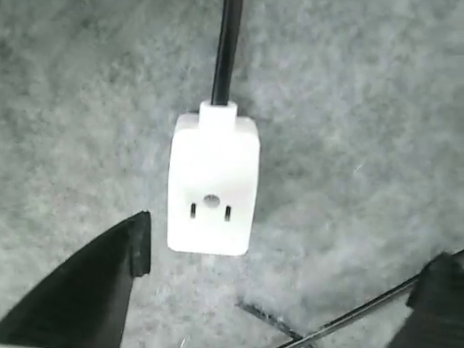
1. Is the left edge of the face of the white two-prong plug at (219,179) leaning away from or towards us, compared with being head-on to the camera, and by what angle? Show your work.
Normal (right, down, forward): [0.03, 0.52, -0.85]
Result: 0 deg
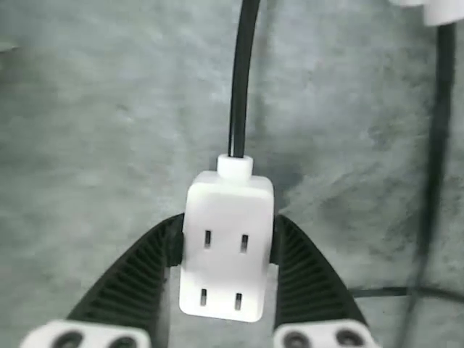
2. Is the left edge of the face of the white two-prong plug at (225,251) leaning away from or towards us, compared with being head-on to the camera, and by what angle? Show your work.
Normal (right, down, forward): [-0.07, 0.13, -0.99]
Result: 5 deg away
